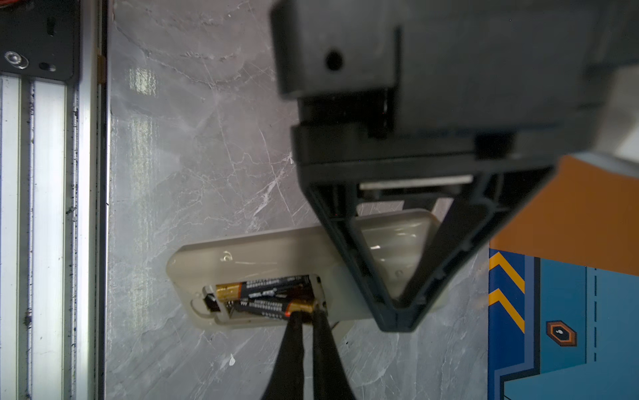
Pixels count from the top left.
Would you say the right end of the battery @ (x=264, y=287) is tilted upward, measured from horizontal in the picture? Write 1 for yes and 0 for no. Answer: 1
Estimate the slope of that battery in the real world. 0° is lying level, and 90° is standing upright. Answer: 34 degrees
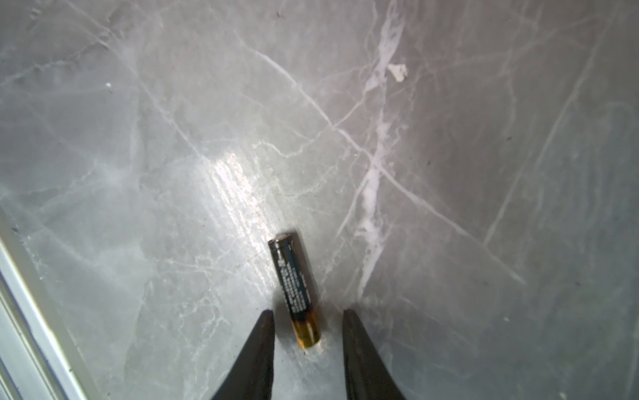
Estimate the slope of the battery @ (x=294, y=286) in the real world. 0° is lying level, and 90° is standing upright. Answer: 1 degree
